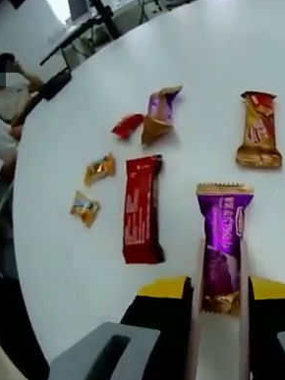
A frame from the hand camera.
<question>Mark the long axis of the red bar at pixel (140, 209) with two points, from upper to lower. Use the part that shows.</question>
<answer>(143, 154) and (141, 264)</answer>
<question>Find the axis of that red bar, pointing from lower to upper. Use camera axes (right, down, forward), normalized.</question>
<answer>[0.04, -0.89, 0.46]</answer>
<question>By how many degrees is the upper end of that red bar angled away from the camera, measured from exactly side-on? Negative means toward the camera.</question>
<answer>24</answer>
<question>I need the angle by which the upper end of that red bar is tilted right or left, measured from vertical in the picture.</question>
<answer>Right by 1 degree</answer>
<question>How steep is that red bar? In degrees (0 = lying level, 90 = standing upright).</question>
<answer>0 degrees</answer>
